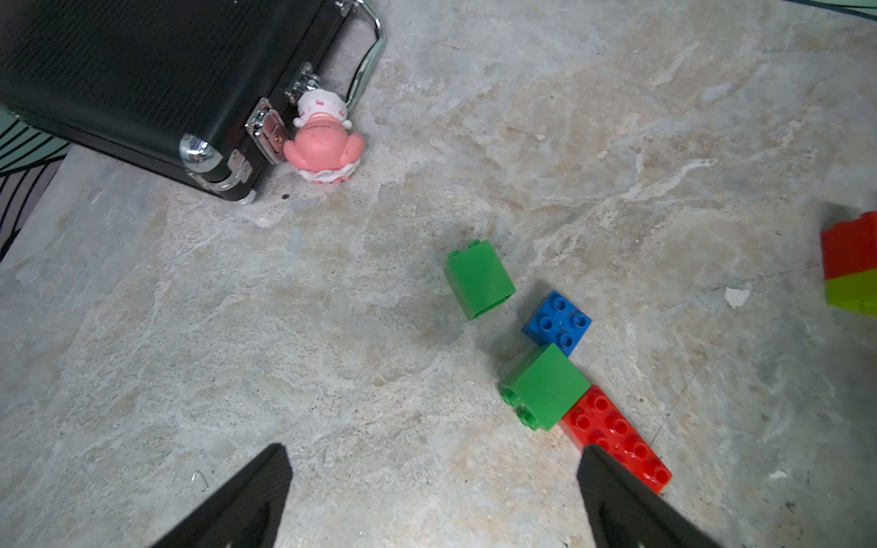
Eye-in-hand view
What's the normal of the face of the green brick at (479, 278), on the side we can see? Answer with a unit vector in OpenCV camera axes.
(0.01, -0.29, -0.96)
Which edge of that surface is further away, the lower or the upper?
the upper edge
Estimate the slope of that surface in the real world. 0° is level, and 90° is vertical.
1 degree
